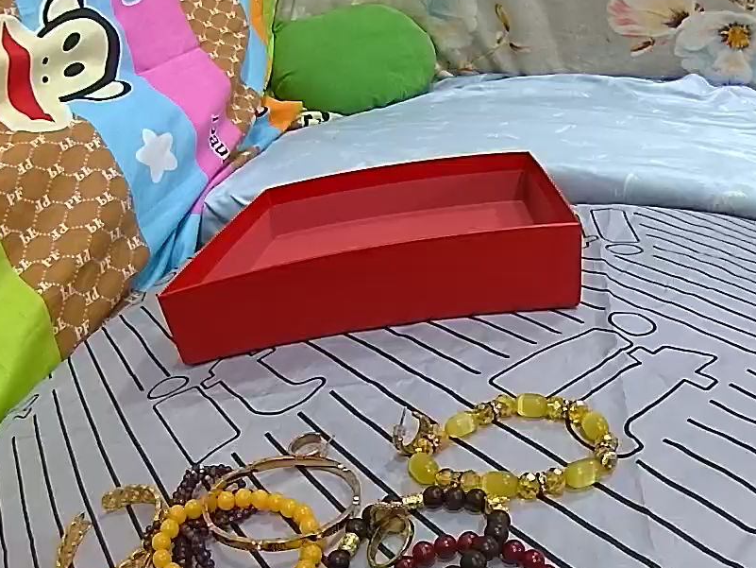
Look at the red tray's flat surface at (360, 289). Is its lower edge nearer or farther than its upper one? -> Farther.
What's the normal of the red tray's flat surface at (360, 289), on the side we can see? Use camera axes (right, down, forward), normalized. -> (-0.08, 0.42, -0.90)
